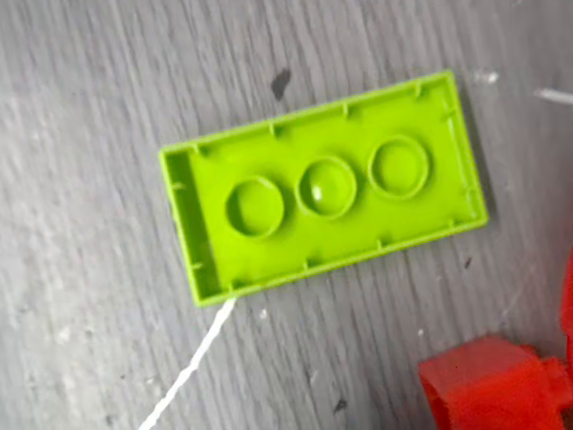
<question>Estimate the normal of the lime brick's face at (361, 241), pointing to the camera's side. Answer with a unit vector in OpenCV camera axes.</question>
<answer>x=-0.04, y=-0.03, z=-1.00</answer>
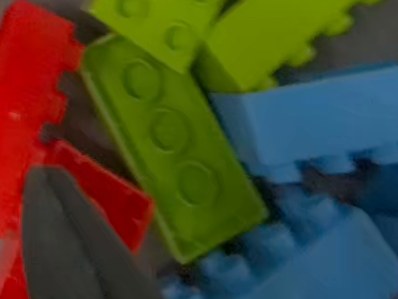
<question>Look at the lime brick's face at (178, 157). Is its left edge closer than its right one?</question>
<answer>Yes.</answer>
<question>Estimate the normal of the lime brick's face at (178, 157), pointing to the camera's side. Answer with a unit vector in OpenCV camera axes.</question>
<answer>x=0.29, y=0.06, z=-0.95</answer>
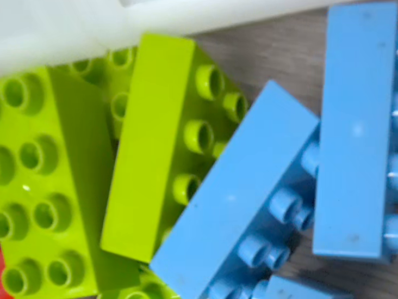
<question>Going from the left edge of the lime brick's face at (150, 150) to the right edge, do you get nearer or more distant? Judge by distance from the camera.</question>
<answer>Nearer.</answer>
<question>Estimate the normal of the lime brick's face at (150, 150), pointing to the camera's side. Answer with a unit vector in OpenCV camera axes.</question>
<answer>x=-0.51, y=-0.28, z=-0.81</answer>
